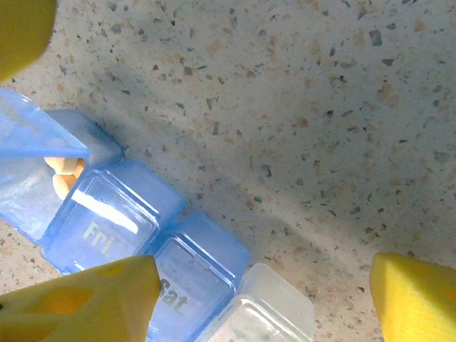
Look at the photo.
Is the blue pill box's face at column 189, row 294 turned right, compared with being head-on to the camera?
No.
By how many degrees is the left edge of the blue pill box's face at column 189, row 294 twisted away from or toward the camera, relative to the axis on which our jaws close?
8 degrees away.
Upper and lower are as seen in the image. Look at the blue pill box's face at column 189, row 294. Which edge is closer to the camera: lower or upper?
Upper.
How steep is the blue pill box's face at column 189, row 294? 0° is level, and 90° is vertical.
4 degrees.
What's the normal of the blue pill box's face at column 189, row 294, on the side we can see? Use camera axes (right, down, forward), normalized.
x=-0.24, y=0.19, z=-0.95
